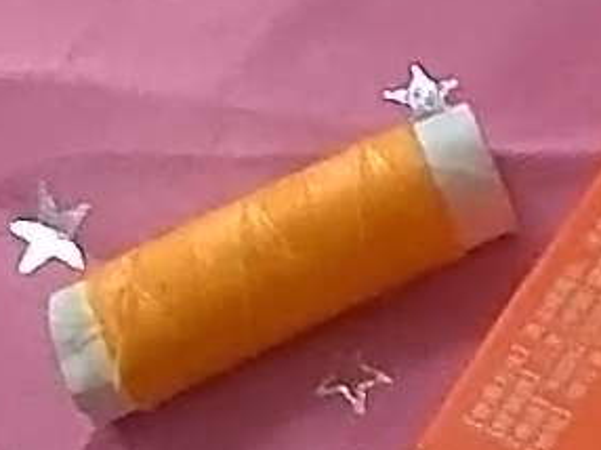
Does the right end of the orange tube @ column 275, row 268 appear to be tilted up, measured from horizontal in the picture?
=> Yes
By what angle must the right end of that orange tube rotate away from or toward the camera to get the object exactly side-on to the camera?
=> Turn it away from the camera by 5 degrees
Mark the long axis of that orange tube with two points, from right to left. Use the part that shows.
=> column 494, row 167 and column 62, row 376
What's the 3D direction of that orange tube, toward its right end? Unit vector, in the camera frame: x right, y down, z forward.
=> x=0.91, y=-0.40, z=-0.06
